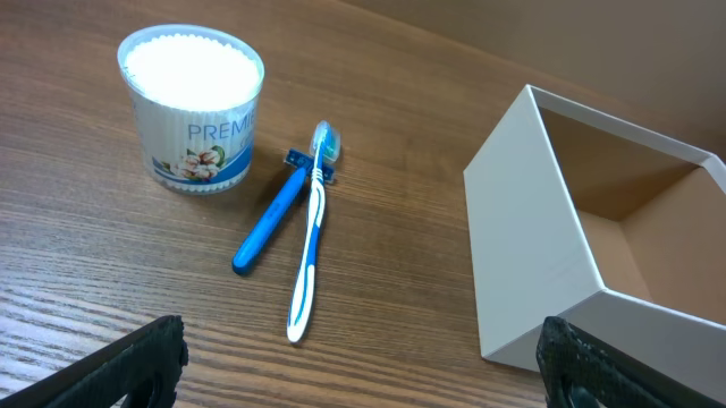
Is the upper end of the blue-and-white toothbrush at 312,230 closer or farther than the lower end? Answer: Farther.
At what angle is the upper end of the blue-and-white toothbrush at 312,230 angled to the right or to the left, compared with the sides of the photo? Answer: Right by 8°.
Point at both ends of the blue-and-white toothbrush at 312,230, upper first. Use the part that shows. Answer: 327,122 and 297,343
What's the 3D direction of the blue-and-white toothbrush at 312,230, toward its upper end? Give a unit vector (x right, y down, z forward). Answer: (0.03, -0.80, 0.60)
